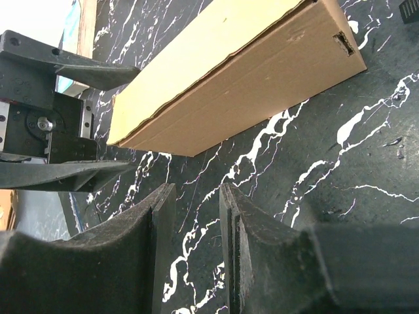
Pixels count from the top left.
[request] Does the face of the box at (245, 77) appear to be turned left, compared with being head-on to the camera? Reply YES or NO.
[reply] NO
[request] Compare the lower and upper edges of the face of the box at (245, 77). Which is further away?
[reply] Lower
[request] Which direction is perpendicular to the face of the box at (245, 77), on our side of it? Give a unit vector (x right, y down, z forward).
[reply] (0.20, 0.93, -0.29)
